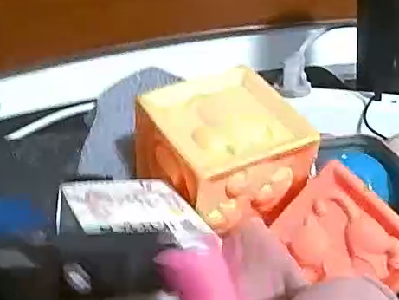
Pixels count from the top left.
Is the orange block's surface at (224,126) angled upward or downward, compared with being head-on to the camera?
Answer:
Upward.
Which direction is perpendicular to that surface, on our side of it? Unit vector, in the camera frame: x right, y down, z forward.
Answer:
[0.03, -0.71, -0.70]
